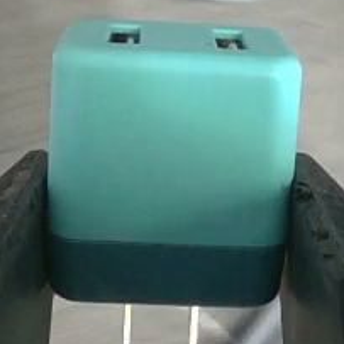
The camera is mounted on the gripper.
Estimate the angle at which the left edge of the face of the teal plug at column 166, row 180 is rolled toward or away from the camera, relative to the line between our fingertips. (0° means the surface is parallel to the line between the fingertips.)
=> Away by 1 degree
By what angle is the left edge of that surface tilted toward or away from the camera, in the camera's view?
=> Away by 1 degree
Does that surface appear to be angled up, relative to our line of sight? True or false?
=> False
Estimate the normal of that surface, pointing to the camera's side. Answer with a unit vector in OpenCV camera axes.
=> (-0.01, 0.33, -0.94)
